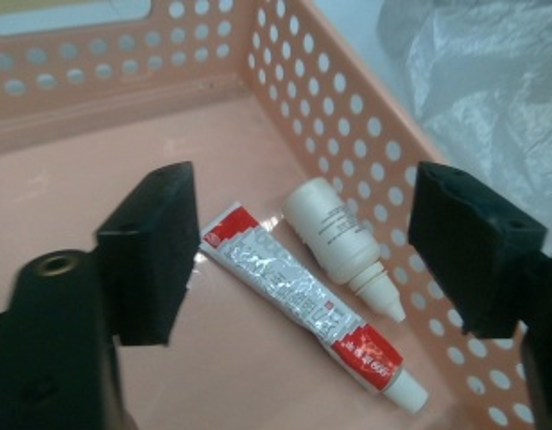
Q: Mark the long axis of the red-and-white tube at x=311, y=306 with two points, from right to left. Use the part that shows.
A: x=421, y=406 and x=215, y=217
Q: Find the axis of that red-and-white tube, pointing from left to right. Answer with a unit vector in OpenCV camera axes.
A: (0.73, 0.63, -0.28)
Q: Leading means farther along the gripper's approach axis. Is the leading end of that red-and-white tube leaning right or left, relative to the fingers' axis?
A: left
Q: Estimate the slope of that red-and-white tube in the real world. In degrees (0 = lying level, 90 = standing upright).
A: 5 degrees
